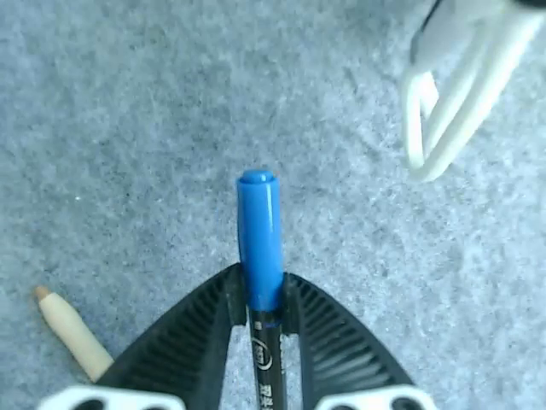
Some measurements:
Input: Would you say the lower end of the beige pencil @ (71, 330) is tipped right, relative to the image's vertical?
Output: yes
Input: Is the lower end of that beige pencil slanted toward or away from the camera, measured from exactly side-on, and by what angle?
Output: toward the camera by 6 degrees
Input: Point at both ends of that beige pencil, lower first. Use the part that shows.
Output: (104, 373) and (37, 287)
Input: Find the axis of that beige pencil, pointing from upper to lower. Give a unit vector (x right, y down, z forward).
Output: [0.63, 0.77, -0.04]
